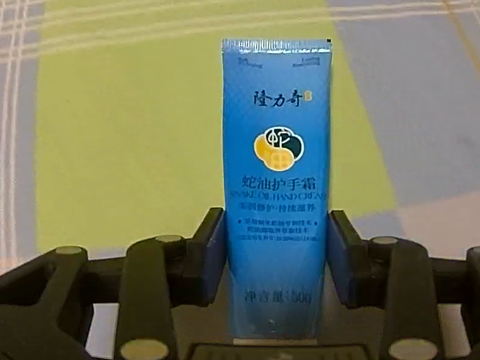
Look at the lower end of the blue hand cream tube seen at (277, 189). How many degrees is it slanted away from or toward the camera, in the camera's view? Away from the camera by 18 deg.
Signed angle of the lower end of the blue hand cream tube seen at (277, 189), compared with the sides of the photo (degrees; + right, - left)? 0
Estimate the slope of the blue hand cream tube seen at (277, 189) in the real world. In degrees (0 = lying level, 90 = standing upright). 32 deg.
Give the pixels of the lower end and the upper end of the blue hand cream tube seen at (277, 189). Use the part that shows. (276, 339) and (277, 39)
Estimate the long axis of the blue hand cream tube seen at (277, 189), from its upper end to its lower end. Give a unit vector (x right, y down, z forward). (0.01, 0.97, 0.26)
